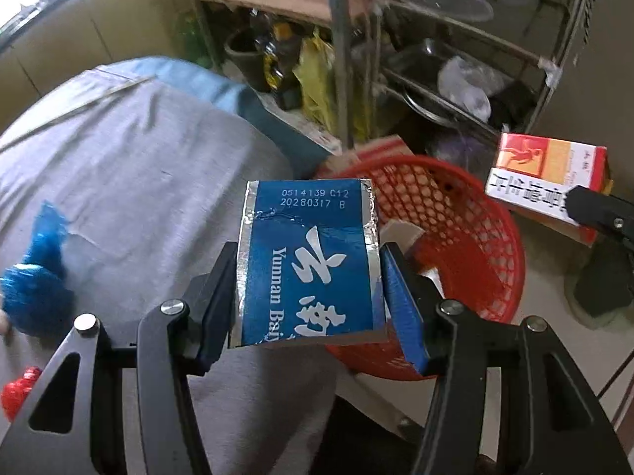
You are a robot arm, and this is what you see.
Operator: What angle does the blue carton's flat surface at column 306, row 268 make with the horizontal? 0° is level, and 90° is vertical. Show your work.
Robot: Normal (right, down, forward): x=0.06, y=-0.47, z=-0.88
Up: x=-0.12, y=-0.41, z=-0.91
Result: 11°.
